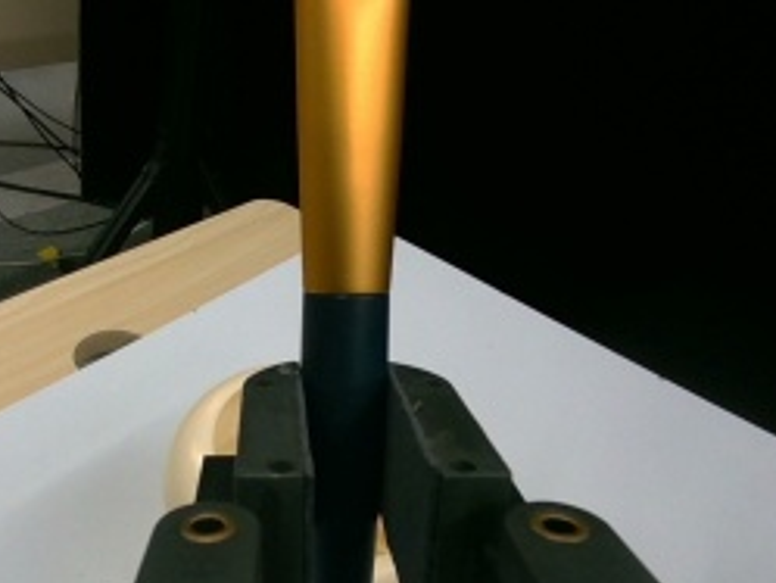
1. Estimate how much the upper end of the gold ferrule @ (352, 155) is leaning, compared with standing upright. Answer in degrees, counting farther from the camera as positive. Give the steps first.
Ends: upper (359, 1); lower (346, 292)
Axis, lower to upper (right, down, forward): [0.05, -0.98, -0.19]
Up: [0.25, -0.82, -0.52]
Result: 21
